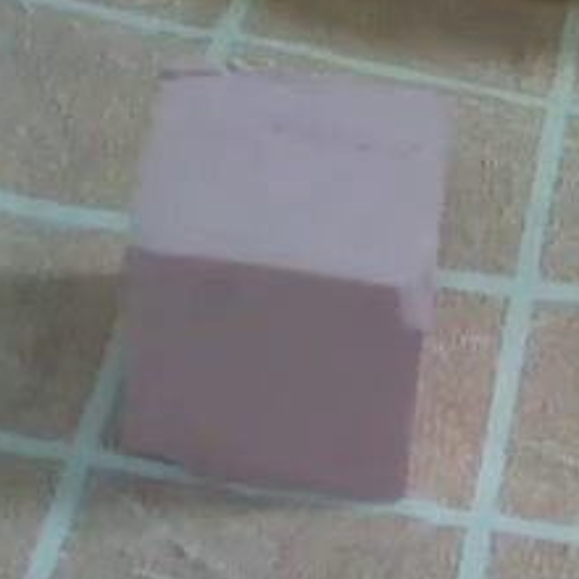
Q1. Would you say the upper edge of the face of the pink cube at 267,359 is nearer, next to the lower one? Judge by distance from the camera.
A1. Yes

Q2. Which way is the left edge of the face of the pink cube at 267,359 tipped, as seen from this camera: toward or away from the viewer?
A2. Away

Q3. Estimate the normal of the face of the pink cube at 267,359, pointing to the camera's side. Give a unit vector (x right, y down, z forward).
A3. x=-0.18, y=0.66, z=-0.73

